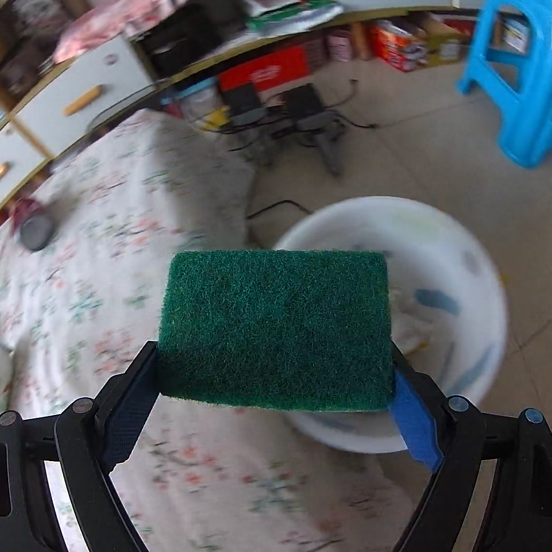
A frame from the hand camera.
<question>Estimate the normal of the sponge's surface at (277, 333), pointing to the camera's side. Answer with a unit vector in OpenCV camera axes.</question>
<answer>(-0.10, -0.32, -0.94)</answer>
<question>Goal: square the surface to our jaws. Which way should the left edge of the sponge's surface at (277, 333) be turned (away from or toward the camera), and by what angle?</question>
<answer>Turn it toward the camera by 7°.</answer>
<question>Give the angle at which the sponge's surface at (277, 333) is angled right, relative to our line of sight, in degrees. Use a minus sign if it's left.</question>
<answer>-5</answer>
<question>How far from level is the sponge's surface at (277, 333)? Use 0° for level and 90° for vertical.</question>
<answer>9°.</answer>
